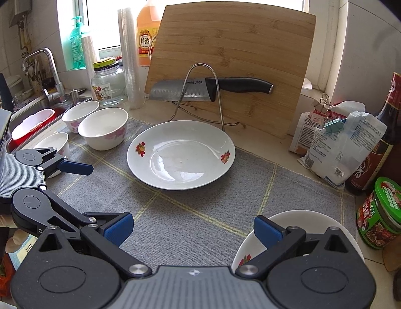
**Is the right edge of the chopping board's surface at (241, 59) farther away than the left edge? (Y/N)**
N

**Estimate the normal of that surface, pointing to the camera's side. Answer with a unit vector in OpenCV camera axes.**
[-0.52, 0.19, -0.83]

